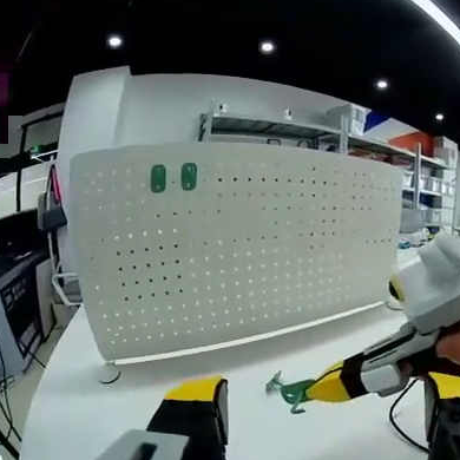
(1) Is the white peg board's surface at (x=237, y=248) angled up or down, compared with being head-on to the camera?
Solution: down
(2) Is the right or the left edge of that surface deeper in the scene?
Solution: right
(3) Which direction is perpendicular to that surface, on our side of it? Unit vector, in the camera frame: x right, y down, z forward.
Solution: [0.22, 0.12, -0.97]
